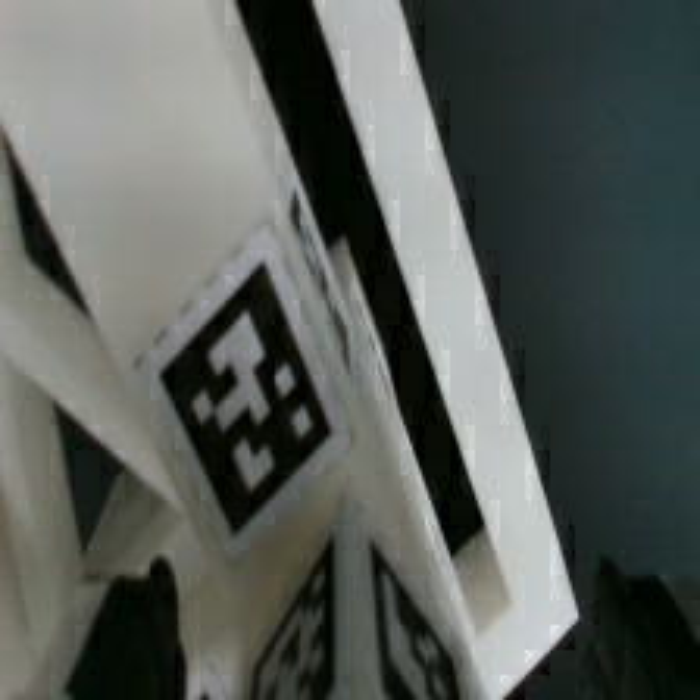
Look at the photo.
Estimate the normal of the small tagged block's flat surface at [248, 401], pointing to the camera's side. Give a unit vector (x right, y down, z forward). [0.03, 0.31, -0.95]
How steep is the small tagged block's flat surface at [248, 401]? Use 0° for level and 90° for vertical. 3°
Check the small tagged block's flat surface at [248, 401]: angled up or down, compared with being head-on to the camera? Down
